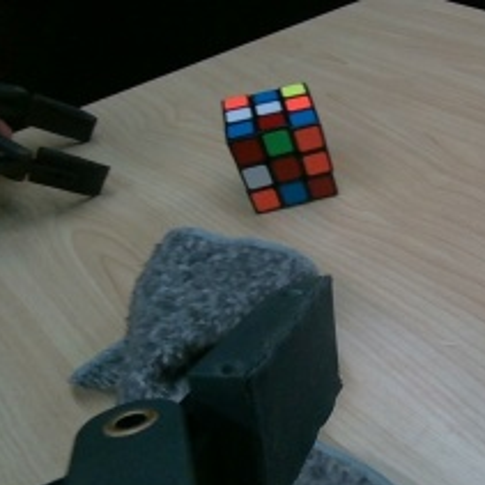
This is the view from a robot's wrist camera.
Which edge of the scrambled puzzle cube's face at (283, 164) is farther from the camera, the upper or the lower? lower
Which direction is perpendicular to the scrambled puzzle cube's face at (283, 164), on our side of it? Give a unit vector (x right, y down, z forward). [0.04, 0.62, -0.79]
